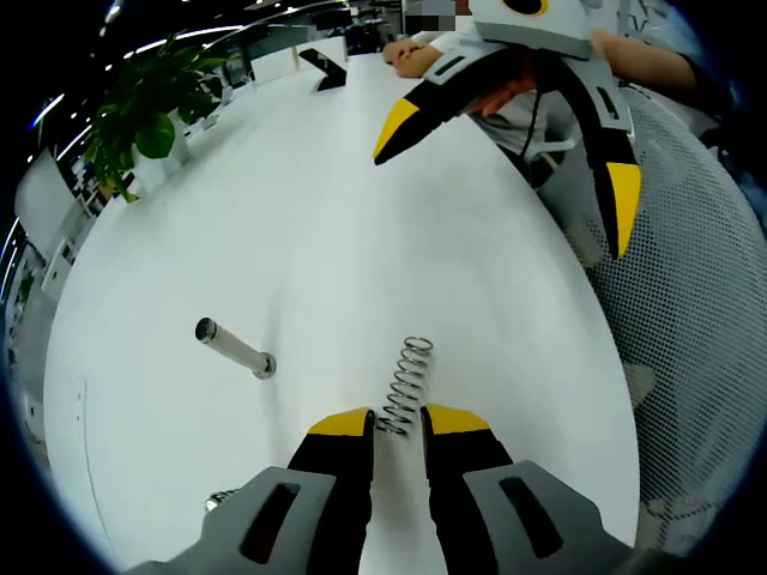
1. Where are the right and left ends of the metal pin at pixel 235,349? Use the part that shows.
274,371 and 197,324
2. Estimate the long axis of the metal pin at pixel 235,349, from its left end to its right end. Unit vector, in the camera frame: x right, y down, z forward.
x=0.09, y=0.52, z=0.85
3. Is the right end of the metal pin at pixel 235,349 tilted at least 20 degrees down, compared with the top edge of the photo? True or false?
true
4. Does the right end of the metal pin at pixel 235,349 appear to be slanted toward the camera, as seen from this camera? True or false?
false
